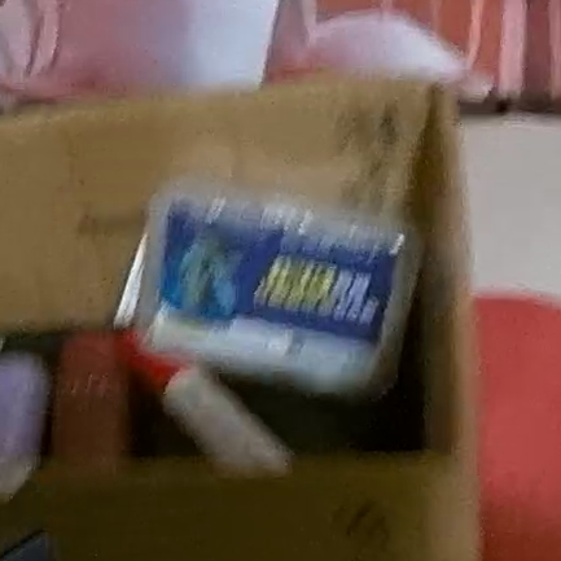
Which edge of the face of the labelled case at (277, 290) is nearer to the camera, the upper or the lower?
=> upper
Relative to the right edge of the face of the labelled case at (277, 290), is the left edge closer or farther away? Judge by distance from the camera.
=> farther away
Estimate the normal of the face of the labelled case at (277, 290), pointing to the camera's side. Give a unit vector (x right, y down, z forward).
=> [-0.18, 0.26, -0.95]
